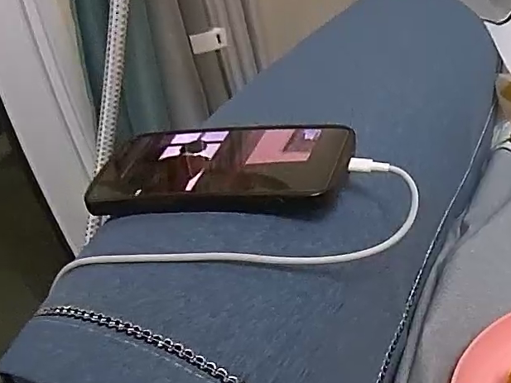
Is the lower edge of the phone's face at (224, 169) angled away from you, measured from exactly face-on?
nope

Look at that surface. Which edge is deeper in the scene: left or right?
left

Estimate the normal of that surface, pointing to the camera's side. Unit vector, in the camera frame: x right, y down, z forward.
[-0.19, -0.80, -0.57]

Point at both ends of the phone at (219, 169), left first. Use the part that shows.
(84, 185) and (355, 162)

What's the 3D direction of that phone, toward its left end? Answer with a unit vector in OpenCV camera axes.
[-0.96, 0.03, 0.28]

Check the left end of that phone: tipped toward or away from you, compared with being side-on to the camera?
away

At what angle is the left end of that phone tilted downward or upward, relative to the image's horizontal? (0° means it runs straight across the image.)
down by 5°

